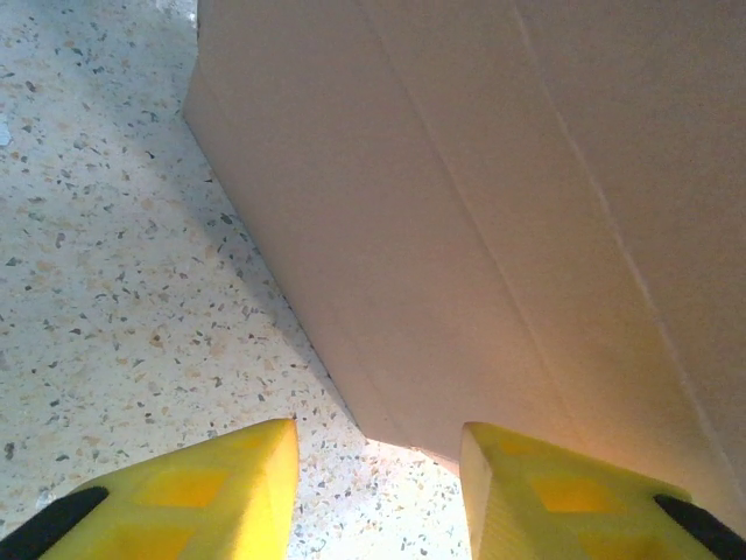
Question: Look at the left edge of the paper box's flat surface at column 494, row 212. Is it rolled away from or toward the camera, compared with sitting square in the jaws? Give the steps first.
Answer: Normal (right, down, forward): x=-0.78, y=0.44, z=-0.44
Line between the fingertips: x=1.00, y=0.00, z=-0.02
Result: away

